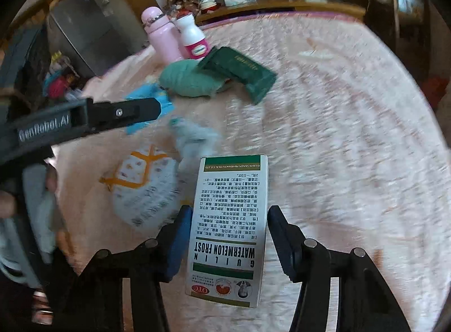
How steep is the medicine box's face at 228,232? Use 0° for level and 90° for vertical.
6°.

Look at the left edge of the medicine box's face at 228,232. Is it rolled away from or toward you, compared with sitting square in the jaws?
Away.

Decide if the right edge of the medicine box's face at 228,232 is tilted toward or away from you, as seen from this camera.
Toward.

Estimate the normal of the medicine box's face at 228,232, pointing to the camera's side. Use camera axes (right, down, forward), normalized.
[-0.23, -0.44, -0.87]

